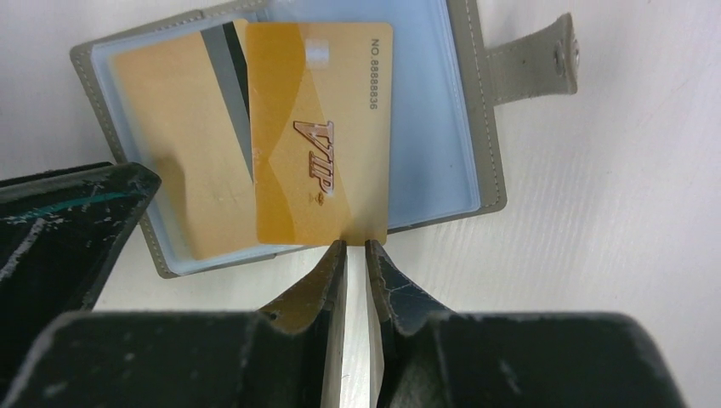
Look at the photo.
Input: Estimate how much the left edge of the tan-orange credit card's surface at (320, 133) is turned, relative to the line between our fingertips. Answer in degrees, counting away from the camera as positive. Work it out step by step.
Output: Normal (right, down, forward): x=-0.03, y=0.25, z=-0.97
Line between the fingertips: x=1.00, y=0.00, z=0.00
Result: 2
